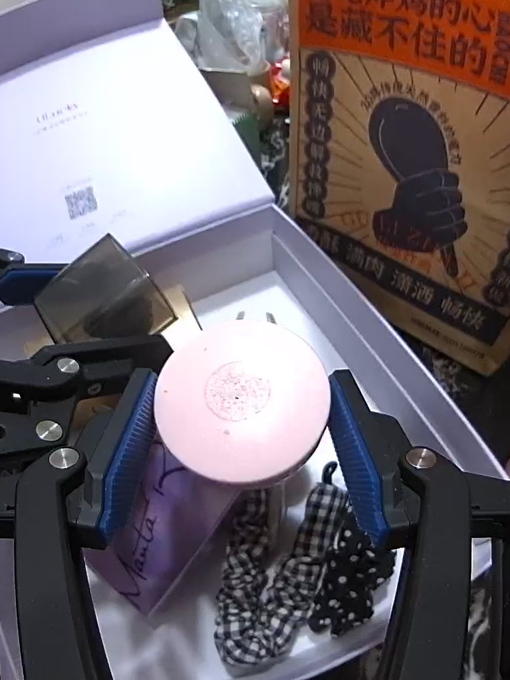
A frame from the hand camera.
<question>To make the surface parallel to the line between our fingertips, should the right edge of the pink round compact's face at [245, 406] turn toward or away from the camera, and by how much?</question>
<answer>turn it 7° away from the camera</answer>
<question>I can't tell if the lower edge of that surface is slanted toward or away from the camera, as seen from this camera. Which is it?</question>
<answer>toward</answer>
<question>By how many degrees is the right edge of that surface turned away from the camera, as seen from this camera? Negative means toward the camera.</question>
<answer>-7</answer>
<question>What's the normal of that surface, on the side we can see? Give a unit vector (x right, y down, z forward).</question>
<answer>x=-0.10, y=-0.46, z=-0.88</answer>
